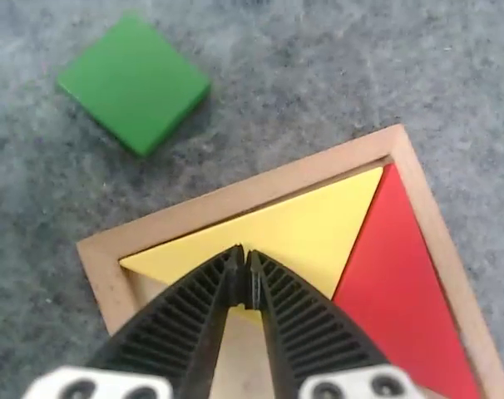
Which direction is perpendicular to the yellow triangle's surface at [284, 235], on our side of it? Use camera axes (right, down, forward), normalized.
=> x=0.17, y=-0.10, z=-0.98
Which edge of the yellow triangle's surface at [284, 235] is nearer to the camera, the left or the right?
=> left
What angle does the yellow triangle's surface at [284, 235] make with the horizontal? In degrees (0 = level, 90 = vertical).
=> 1 degree
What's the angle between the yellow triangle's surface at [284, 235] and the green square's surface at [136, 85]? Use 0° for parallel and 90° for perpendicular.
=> 1 degree
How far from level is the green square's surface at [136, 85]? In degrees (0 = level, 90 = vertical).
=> 1 degree
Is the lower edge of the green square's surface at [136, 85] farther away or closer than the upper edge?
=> closer
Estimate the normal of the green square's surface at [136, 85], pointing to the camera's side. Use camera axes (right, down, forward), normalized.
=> x=0.16, y=-0.10, z=-0.98
